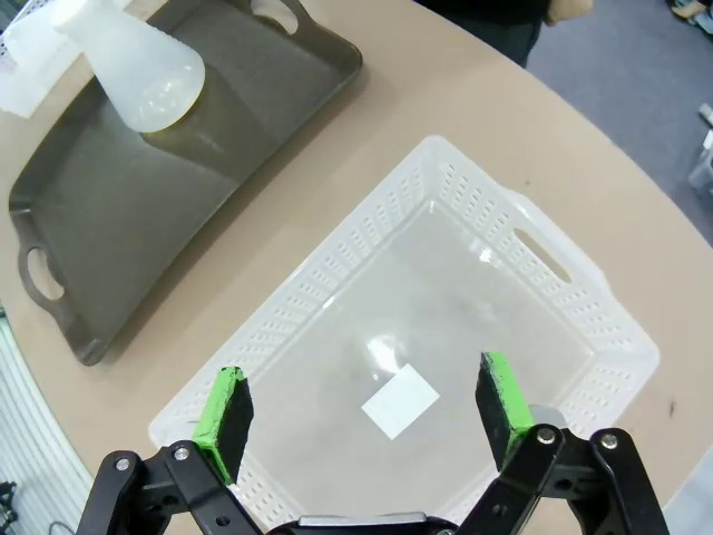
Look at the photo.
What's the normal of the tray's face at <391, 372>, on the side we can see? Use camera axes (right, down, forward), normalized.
x=-0.15, y=-0.15, z=-0.98
